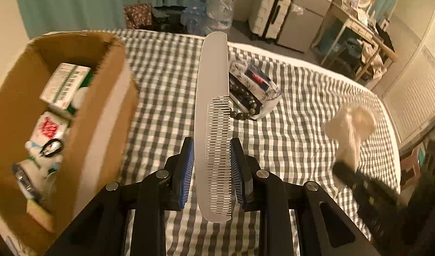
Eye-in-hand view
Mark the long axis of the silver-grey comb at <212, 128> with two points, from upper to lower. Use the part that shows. <211, 31> and <213, 223>
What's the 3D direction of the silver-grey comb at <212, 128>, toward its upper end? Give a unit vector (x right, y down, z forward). (-0.01, -0.99, 0.17)
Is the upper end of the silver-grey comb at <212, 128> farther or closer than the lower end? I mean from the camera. farther
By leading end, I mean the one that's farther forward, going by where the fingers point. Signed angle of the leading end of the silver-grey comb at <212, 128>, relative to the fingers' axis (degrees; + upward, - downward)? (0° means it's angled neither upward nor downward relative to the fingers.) 55
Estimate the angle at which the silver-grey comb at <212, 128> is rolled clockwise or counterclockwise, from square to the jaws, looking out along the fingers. 0°
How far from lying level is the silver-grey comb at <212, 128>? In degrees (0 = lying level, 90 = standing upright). 16°
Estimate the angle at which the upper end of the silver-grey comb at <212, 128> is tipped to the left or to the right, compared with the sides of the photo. 0°
